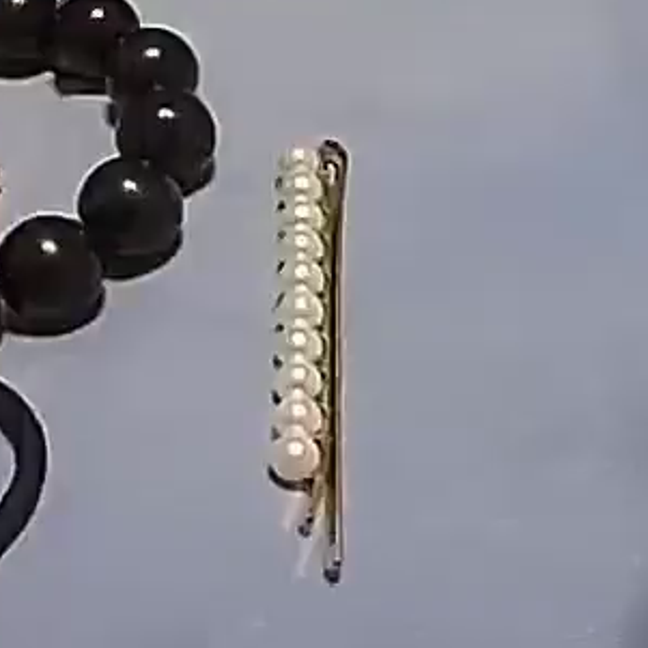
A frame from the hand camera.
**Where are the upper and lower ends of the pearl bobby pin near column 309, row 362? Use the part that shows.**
column 307, row 141 and column 308, row 582

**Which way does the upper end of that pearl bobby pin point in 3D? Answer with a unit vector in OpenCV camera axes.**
(-0.01, -0.80, 0.60)

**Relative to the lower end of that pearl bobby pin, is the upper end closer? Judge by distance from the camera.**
no

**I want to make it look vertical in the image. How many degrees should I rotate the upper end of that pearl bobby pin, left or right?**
0°

